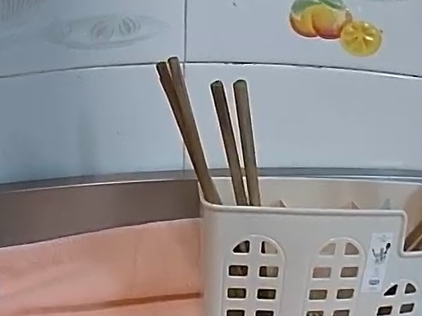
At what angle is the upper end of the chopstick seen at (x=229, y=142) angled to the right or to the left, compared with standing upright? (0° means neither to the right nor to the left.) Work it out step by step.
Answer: Ends: upper (x=216, y=80); lower (x=243, y=205)
Axis, lower to upper (right, down, forward): [-0.19, -0.78, -0.59]
Up: [0.03, -0.96, -0.29]
Result: 12° to the left.
